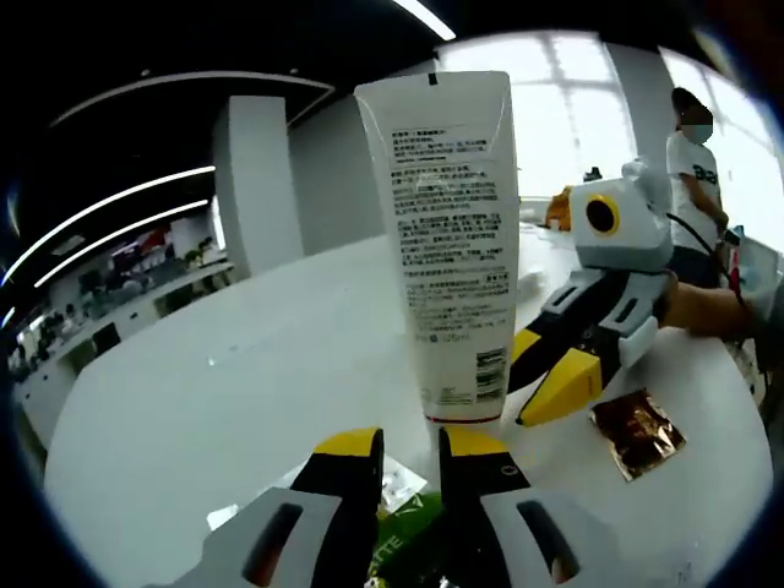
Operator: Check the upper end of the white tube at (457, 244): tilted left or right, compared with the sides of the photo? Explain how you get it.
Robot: Ends: upper (419, 71); lower (474, 425)
Result: left
